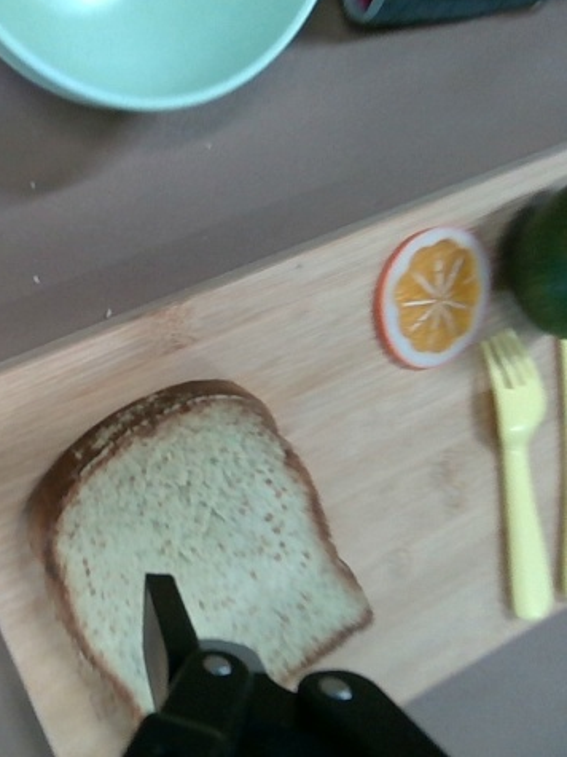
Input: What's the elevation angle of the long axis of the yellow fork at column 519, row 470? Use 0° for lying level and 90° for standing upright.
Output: 4 degrees
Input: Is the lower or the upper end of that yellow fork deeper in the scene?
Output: lower
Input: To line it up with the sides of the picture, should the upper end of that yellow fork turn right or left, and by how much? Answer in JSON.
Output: {"turn": "right", "degrees": 4}
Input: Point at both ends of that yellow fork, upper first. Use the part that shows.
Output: column 508, row 329 and column 531, row 621
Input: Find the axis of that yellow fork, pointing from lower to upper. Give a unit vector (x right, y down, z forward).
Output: x=-0.18, y=-0.88, z=-0.43
